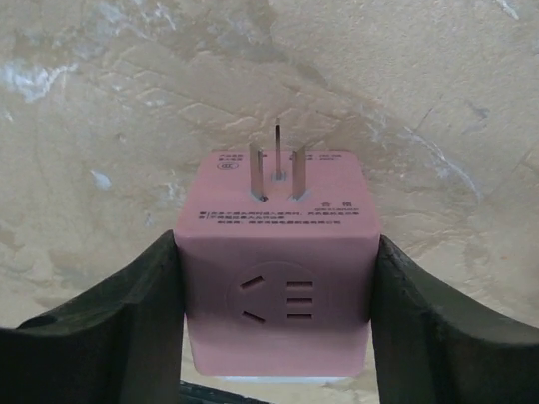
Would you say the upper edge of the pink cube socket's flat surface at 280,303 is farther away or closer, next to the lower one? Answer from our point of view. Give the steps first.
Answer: Normal (right, down, forward): x=-0.04, y=0.49, z=-0.87
Result: closer
